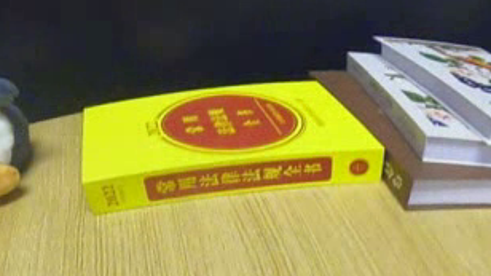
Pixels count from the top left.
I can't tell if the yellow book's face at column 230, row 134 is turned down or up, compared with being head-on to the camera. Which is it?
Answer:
up
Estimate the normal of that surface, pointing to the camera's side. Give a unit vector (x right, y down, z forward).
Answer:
x=-0.06, y=-0.87, z=-0.49
